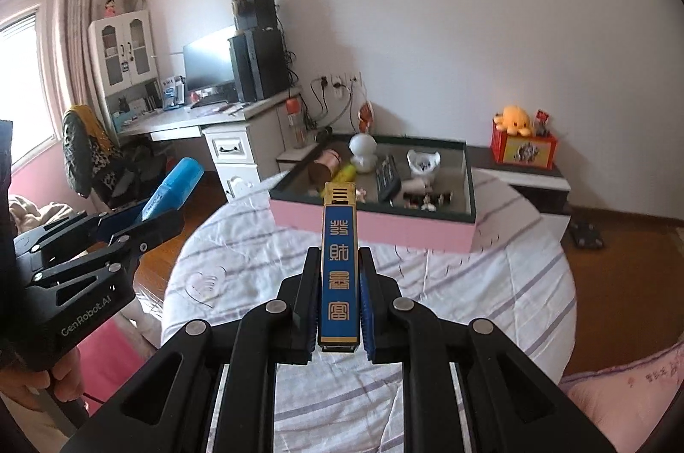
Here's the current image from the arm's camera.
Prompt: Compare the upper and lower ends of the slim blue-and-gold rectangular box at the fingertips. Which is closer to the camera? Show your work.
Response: Ends: lower x=337, y=352; upper x=341, y=183
Axis, upper to lower (right, down, forward): (-0.01, 0.75, -0.66)
Result: lower

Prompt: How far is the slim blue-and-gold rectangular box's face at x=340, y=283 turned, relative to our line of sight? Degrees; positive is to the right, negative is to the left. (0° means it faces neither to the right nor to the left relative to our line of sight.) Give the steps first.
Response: Normal (right, down, forward): (0.04, -0.66, -0.75)
Result: 3

